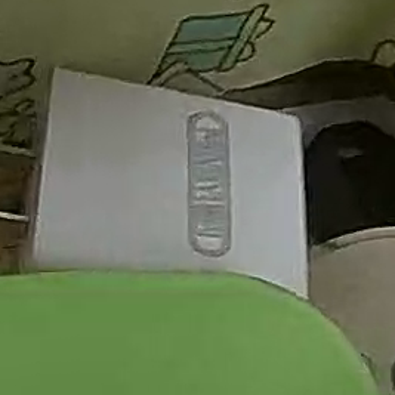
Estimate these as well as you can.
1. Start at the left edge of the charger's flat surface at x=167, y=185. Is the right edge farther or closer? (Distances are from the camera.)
farther
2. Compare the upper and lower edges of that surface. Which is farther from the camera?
the upper edge
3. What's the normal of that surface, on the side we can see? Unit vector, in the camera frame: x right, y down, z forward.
(0.31, -0.42, -0.85)
